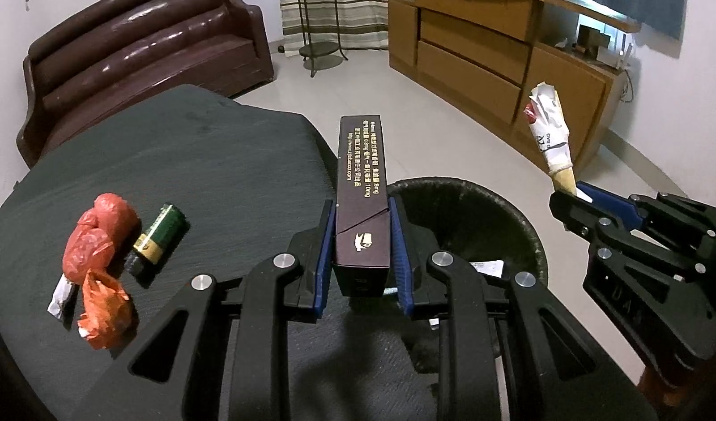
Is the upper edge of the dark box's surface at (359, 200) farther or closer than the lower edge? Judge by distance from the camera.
farther
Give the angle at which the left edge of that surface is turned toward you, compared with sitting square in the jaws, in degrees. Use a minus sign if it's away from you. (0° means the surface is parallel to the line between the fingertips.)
-1
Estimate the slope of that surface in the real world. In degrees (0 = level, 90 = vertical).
9 degrees
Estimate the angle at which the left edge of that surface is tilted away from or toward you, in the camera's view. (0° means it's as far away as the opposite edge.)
away by 1 degree
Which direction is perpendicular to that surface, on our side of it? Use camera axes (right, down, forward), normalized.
x=-0.02, y=-0.51, z=-0.86
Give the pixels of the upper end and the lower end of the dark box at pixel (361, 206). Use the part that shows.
(359, 115) and (363, 296)
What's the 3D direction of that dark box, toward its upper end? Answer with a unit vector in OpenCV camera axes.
x=-0.01, y=-0.87, z=0.49
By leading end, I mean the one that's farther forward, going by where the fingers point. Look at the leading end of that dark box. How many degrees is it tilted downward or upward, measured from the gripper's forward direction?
up by 31 degrees
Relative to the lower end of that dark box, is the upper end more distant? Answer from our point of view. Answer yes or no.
yes
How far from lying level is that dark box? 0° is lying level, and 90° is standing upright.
9 degrees
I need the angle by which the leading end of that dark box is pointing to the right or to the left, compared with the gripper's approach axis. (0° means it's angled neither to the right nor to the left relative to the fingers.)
left by 1 degree
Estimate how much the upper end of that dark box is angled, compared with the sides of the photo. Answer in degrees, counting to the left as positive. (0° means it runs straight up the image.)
1
